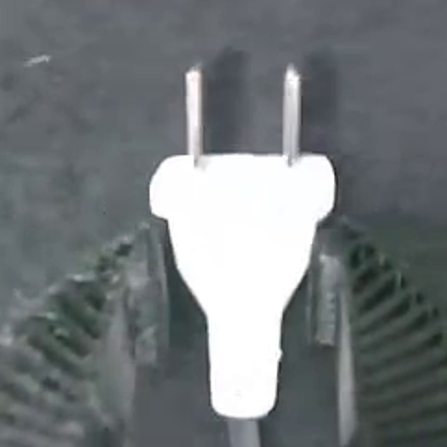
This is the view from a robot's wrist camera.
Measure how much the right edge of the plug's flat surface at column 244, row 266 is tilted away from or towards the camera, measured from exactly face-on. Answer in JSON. {"direction": "away", "degrees": 1}
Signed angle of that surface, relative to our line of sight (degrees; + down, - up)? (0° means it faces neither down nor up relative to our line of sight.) 19
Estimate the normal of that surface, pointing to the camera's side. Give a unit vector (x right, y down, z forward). x=0.00, y=0.28, z=-0.96
